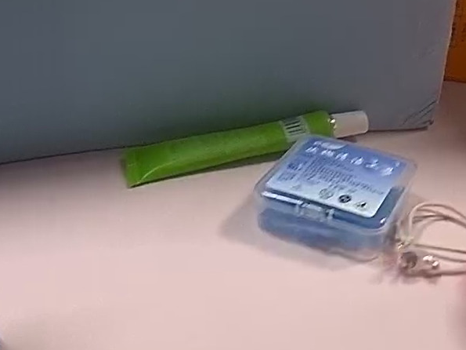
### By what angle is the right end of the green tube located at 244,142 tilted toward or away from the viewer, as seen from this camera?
9 deg away

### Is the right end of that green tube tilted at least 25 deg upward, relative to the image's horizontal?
no

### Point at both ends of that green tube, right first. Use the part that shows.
366,116 and 124,173

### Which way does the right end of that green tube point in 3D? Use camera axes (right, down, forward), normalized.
(0.97, -0.23, 0.11)

